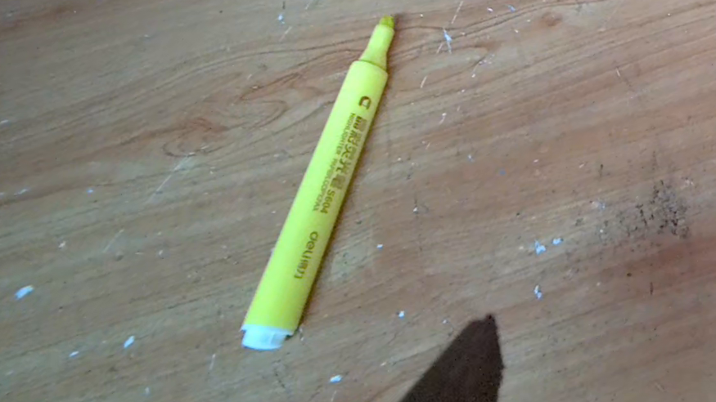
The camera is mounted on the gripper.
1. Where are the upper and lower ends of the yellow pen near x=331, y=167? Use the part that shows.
x=392, y=16 and x=258, y=349
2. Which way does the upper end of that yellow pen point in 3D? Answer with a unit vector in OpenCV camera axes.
[0.27, -0.94, 0.21]
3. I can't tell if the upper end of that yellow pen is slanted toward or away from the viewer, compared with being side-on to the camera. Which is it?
away
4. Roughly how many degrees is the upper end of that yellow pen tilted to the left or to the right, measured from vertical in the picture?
right by 22°
